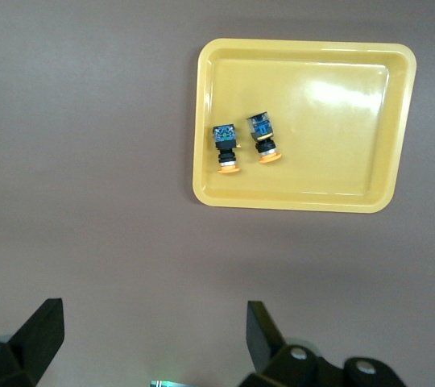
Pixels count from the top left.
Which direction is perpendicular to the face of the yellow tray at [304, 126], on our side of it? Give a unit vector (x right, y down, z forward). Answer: (0.07, 0.20, -0.98)
